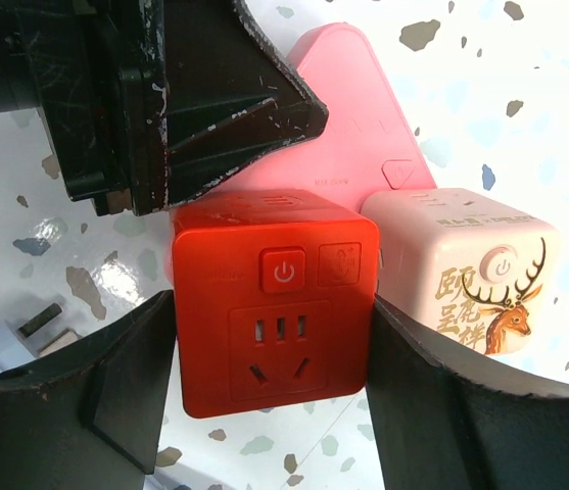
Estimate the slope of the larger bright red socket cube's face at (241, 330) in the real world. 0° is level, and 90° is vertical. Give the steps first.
Normal (right, down, forward): x=0.25, y=0.27, z=-0.93
Up: x=0.24, y=0.17, z=-0.95
Result: 6°
